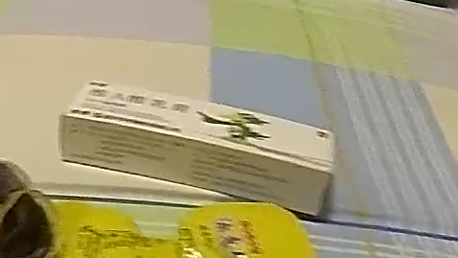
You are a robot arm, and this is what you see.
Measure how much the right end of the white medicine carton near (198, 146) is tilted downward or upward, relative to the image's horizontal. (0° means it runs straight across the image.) down by 13 degrees
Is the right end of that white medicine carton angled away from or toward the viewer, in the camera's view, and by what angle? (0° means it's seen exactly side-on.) toward by 5 degrees
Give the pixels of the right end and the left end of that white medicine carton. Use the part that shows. (336, 182) and (59, 117)
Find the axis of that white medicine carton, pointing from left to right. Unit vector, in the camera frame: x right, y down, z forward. [0.97, 0.23, -0.05]
